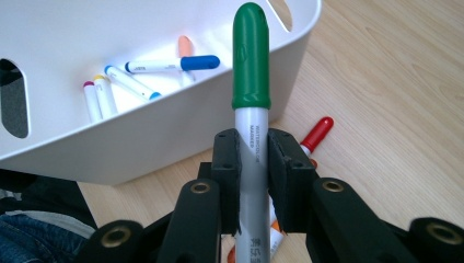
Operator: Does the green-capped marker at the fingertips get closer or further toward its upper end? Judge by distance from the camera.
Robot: Further.
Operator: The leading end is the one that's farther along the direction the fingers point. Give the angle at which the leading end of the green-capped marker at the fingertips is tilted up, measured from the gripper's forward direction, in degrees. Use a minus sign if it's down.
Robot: 68
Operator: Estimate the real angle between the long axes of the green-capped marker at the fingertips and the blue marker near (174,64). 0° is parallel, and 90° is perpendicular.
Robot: 85 deg.
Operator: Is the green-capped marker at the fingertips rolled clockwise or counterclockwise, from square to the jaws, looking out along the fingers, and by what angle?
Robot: Counterclockwise by 1 deg.
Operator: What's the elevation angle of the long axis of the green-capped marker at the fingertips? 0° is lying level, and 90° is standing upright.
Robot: 16 deg.
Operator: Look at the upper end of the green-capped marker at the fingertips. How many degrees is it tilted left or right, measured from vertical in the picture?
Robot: Left by 1 deg.
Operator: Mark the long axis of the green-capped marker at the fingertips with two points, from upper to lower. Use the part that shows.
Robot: (251,3) and (252,108)
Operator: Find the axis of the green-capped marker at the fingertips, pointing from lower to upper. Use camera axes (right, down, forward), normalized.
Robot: x=0.00, y=-1.00, z=0.07
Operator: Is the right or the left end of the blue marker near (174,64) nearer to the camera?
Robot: The right end.
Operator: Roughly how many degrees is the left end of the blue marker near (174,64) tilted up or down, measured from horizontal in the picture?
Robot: Down by 4 deg.
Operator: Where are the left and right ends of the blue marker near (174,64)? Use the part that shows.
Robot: (125,68) and (219,61)
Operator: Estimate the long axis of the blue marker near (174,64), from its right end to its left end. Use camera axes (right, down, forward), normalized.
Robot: x=-0.92, y=-0.05, z=0.39
